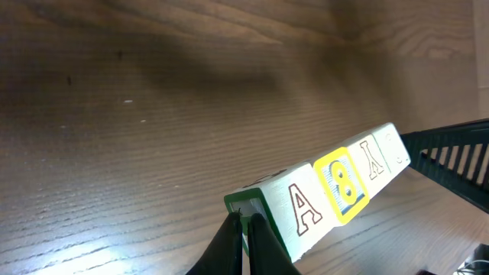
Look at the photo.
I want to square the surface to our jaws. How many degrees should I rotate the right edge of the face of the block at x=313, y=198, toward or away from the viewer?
turn it toward the viewer by 33 deg
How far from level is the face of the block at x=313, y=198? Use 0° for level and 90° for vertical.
15 deg
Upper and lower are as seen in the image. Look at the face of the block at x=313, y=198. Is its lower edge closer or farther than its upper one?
closer
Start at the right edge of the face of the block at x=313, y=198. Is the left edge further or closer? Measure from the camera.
closer
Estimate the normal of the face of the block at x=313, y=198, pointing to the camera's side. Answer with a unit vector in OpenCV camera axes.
[0.54, -0.27, -0.80]
